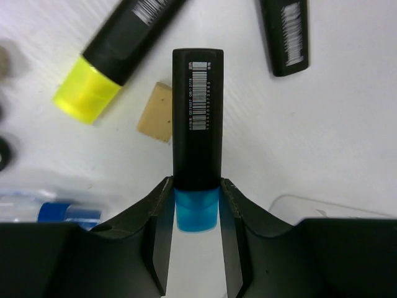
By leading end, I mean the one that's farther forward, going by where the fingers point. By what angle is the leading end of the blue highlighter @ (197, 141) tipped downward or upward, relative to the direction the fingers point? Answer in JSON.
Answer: {"direction": "up", "degrees": 65}
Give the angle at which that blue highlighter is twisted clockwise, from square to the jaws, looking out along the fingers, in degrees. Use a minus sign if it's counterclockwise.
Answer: 1
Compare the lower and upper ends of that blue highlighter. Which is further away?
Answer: Lower.
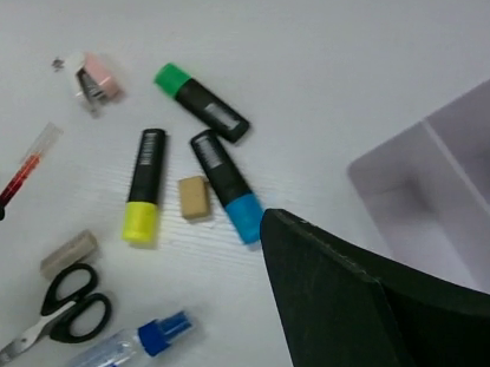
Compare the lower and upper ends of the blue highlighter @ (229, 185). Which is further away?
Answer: Upper.
